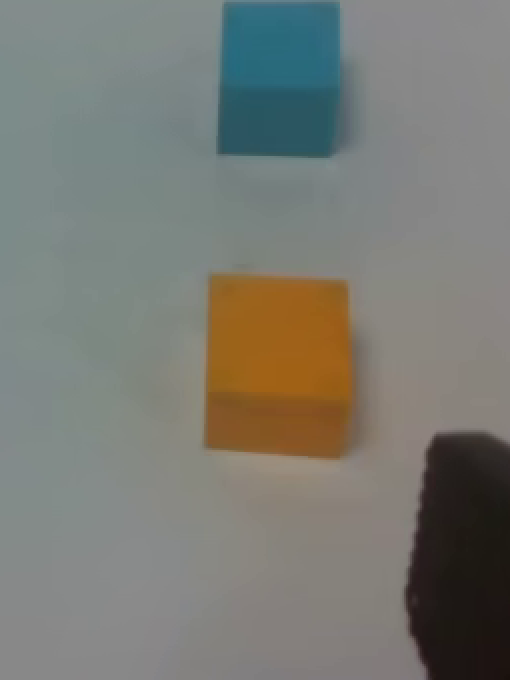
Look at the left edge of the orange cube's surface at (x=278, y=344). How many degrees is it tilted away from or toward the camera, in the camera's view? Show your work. Normal (right, down, forward): [0.08, -0.48, -0.87]
Result: toward the camera by 6°
